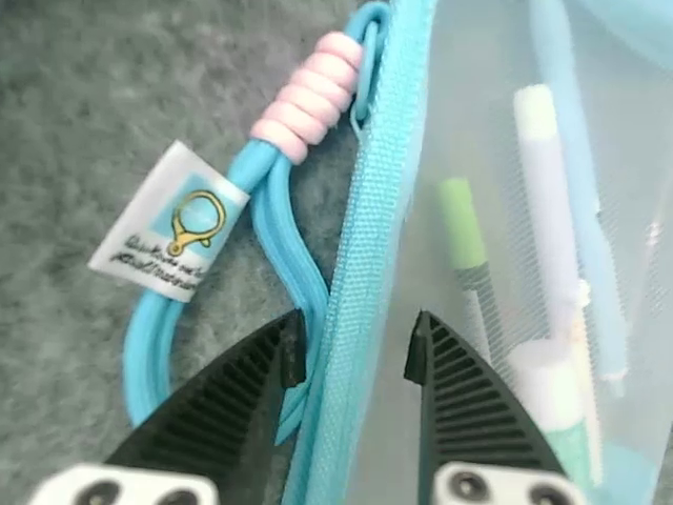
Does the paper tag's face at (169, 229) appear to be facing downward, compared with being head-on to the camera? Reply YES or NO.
YES

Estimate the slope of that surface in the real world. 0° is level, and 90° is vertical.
11 degrees

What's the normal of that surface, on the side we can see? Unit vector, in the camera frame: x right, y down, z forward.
(0.44, 0.24, -0.86)

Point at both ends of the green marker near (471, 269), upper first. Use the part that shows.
(450, 178) and (493, 363)

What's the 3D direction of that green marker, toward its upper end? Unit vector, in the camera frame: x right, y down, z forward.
(-0.27, -0.95, -0.16)

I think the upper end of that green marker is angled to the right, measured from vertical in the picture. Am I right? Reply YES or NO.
NO

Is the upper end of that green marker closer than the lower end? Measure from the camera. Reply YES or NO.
YES

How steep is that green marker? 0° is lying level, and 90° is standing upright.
3 degrees

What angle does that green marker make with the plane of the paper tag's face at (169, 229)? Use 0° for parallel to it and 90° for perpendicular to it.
12 degrees

